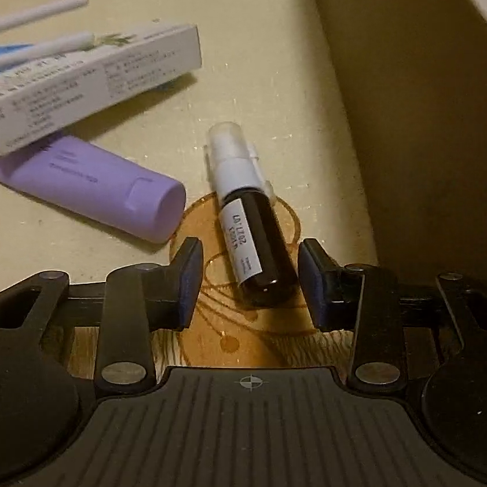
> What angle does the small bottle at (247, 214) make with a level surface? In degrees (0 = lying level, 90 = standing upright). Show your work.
Ends: upper (219, 123); lower (275, 305)
Axis, lower to upper (right, down, forward): (-0.24, -0.83, 0.50)
Up: (0.08, -0.47, -0.88)
Result: 4°
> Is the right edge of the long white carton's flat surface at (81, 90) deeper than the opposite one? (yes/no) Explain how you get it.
Normal (right, down, forward): (0.69, 0.43, -0.58)
Result: yes
